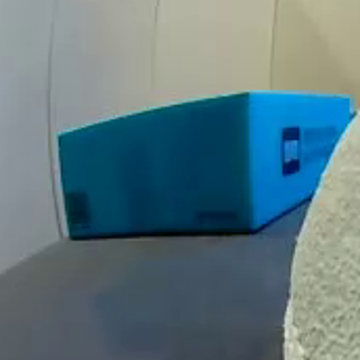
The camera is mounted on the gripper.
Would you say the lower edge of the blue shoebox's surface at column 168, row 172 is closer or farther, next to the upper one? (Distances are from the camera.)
Farther

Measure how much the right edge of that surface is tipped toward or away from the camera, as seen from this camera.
37 degrees toward the camera

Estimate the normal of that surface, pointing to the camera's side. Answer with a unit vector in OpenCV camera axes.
[-0.57, 0.21, -0.79]

